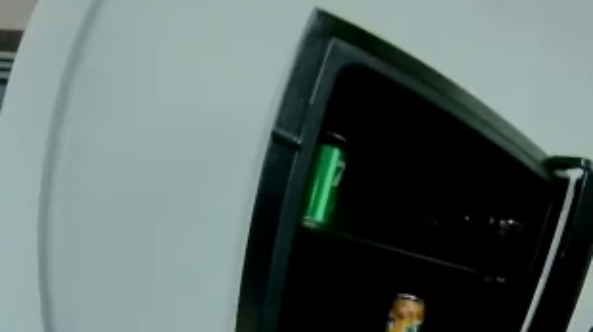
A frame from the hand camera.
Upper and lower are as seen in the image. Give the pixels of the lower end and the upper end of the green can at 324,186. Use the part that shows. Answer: 314,227 and 335,144
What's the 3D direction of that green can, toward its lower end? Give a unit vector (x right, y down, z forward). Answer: x=-0.24, y=0.97, z=-0.10
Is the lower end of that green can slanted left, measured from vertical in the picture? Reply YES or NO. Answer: YES
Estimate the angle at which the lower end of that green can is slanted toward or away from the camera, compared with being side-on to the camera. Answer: 4 degrees toward the camera.
